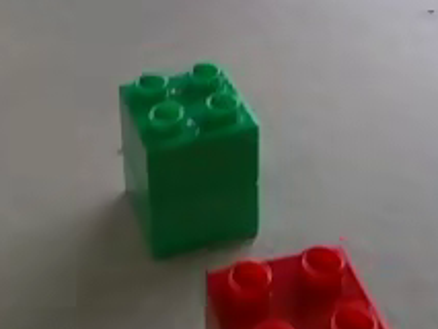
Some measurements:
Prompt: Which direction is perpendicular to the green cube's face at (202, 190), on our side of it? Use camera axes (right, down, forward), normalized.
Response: x=0.29, y=0.62, z=-0.73

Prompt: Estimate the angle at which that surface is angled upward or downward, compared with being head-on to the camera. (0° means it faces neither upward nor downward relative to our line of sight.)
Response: 42 degrees downward

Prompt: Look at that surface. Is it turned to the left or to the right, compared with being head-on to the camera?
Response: to the right

